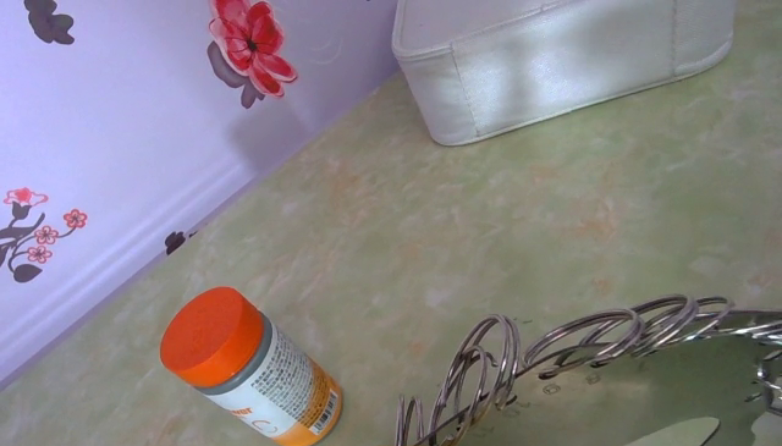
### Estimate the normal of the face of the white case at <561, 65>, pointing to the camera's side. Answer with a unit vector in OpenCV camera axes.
(-0.08, 0.67, -0.74)

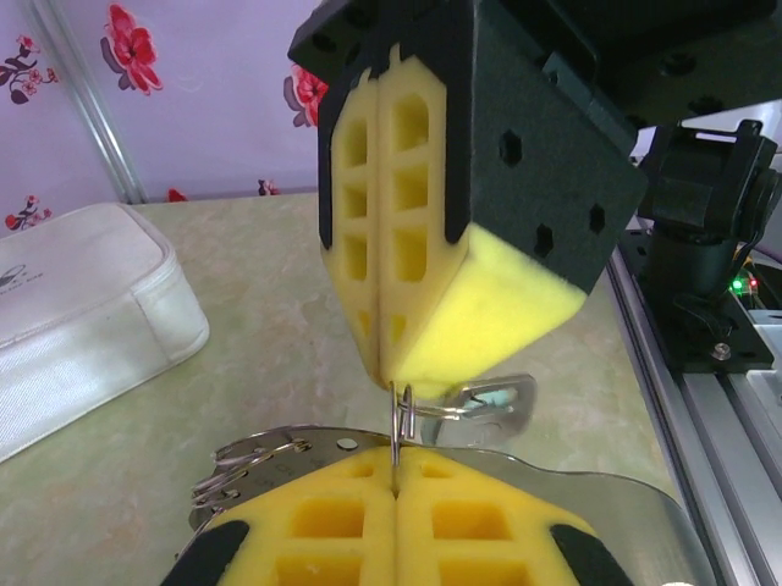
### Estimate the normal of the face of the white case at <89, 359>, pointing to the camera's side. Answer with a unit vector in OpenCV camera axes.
(0.65, 0.35, -0.68)

